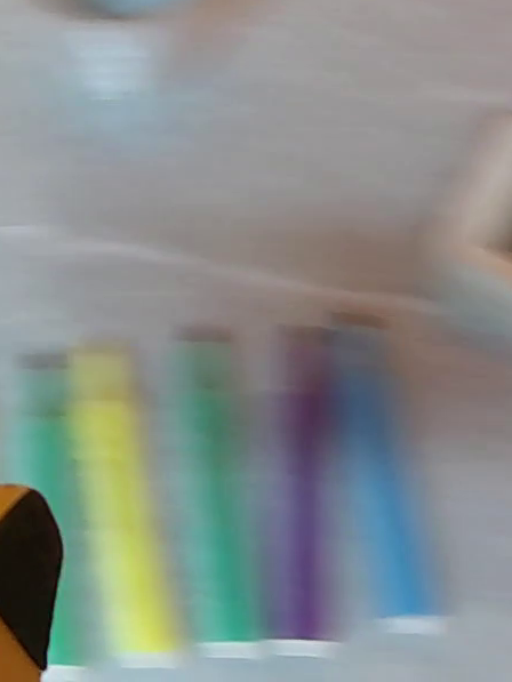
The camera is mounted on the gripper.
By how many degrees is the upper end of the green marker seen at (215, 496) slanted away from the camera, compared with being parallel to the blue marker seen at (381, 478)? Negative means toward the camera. 1
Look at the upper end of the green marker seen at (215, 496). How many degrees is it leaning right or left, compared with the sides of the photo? left by 4 degrees
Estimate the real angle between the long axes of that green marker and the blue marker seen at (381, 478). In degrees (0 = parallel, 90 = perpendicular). 2 degrees
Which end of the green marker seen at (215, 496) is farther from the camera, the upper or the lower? upper
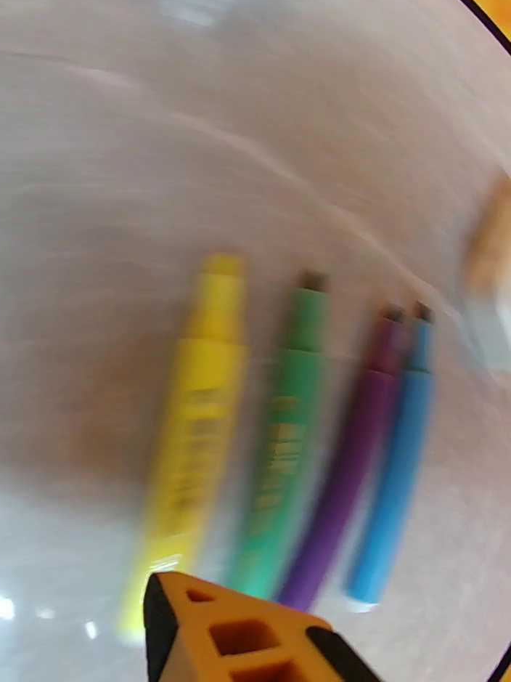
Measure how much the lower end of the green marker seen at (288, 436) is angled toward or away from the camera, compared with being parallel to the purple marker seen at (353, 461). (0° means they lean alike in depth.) away by 9 degrees
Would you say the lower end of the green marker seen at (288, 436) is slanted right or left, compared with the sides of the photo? left
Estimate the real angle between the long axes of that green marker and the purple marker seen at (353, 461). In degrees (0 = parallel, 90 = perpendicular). 14 degrees
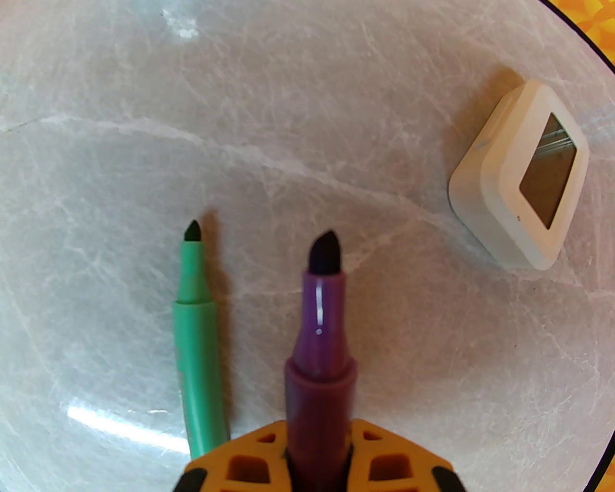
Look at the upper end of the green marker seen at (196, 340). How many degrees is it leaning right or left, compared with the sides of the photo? left by 5 degrees
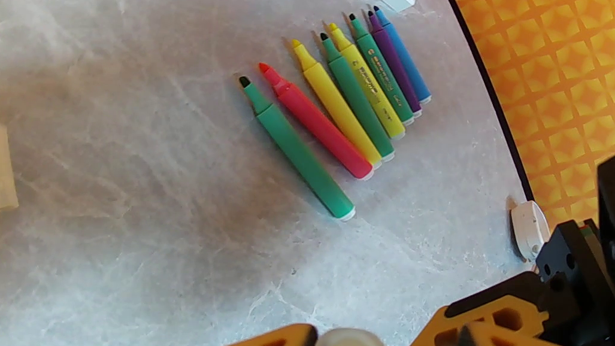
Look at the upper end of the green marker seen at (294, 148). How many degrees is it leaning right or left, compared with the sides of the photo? left by 37 degrees
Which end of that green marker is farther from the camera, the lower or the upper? lower
